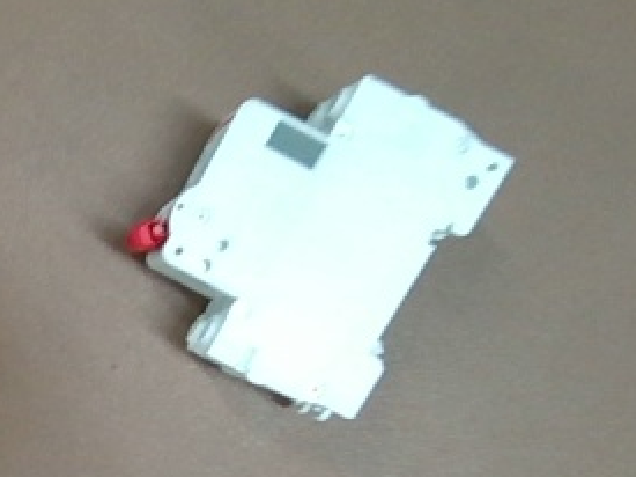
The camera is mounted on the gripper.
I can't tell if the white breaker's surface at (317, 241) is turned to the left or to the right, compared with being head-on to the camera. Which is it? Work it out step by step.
Normal (right, down, forward): [0.28, -0.07, -0.96]
Result: to the right
